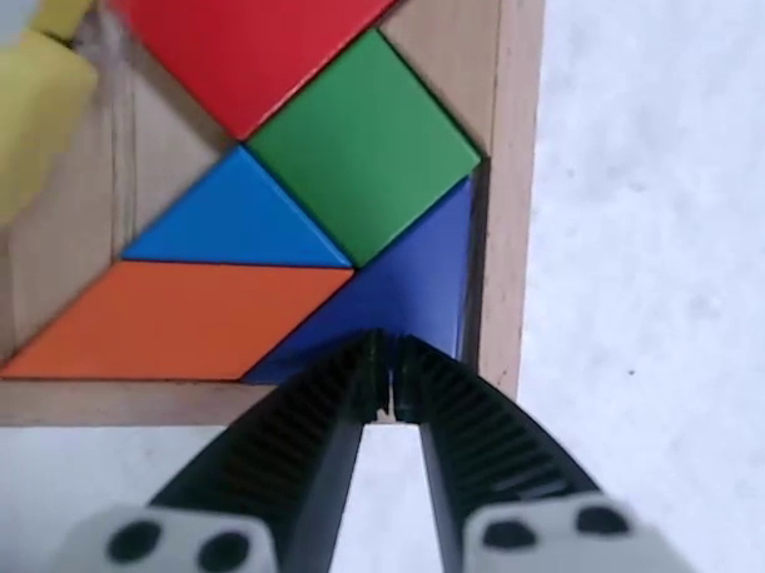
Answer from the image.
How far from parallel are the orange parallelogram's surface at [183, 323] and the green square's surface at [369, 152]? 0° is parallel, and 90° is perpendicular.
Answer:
2 deg
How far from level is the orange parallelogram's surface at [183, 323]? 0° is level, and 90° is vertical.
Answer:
5 deg
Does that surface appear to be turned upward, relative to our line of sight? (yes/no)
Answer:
No
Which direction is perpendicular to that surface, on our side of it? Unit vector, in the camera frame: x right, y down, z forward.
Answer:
x=0.07, y=0.25, z=-0.97
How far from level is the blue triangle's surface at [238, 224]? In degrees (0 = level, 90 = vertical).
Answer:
5 deg
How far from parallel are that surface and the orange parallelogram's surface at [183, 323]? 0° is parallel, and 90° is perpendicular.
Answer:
2 deg
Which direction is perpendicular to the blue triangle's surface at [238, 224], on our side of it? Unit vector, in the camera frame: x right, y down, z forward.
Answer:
x=0.03, y=0.24, z=-0.97
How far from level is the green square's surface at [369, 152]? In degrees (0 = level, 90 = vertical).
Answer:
4 deg
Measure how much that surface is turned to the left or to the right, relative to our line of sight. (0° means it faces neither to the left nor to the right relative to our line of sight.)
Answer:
1 deg right
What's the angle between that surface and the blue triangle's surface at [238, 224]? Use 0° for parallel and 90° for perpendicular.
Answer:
1 deg
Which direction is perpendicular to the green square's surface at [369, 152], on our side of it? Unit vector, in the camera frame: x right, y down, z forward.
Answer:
x=0.04, y=0.22, z=-0.97
